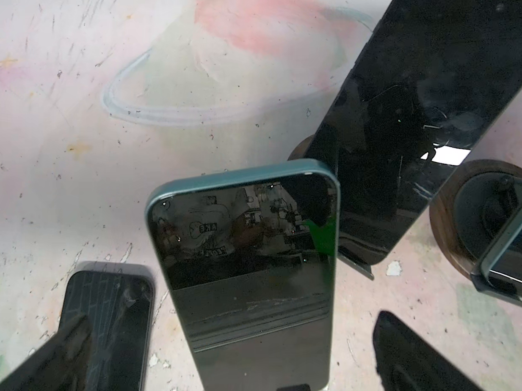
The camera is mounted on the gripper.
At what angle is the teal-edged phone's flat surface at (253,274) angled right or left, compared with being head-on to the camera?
11° right

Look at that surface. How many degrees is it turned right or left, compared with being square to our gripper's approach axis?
3° right

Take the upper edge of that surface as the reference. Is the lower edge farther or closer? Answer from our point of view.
farther

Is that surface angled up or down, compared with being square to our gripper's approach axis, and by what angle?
3° down

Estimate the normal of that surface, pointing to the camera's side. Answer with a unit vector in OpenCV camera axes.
(0.15, 0.58, -0.80)

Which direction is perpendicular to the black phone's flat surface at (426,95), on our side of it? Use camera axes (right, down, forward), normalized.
(-0.26, 0.31, -0.91)

